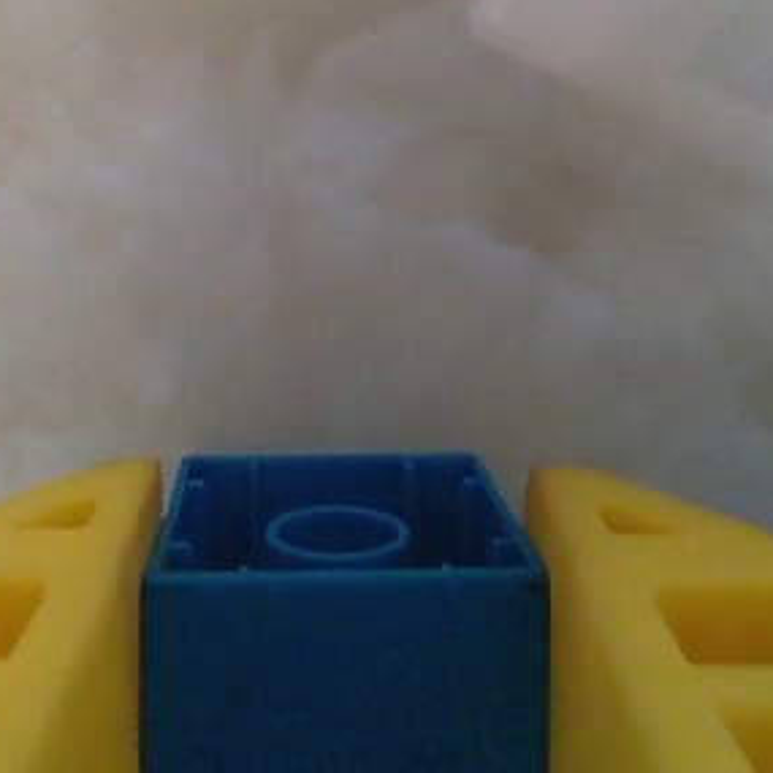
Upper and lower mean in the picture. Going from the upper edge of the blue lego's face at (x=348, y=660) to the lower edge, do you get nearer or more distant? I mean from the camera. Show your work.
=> Normal (right, down, forward): x=0.08, y=0.19, z=-0.98
Result: more distant
